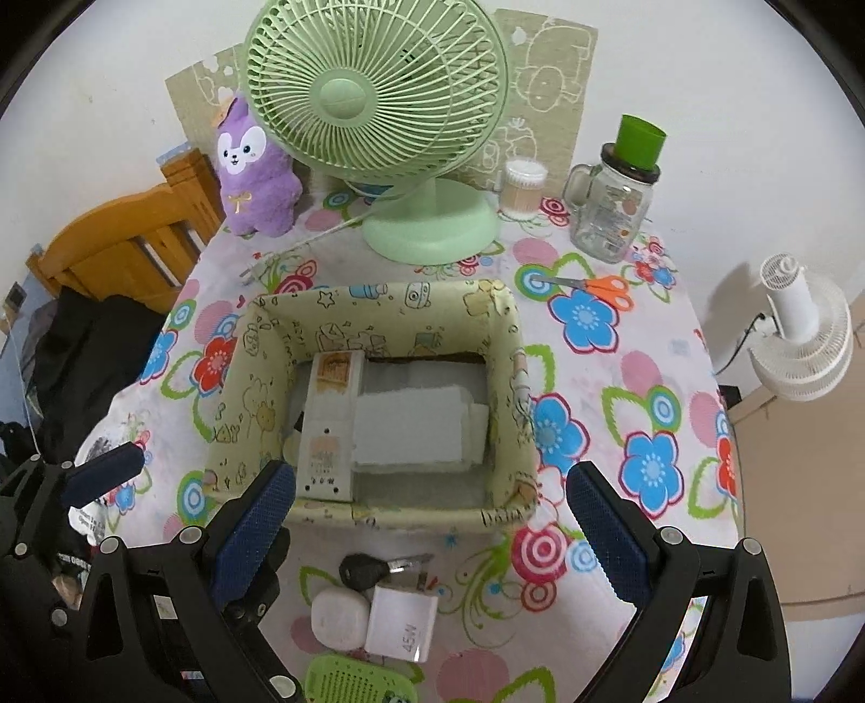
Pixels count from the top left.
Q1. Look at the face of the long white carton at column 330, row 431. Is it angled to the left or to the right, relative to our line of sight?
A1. left

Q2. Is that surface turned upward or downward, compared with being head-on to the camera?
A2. up

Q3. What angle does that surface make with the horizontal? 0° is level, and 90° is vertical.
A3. 5 degrees

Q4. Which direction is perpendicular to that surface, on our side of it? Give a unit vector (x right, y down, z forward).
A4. x=-0.11, y=-0.50, z=-0.86

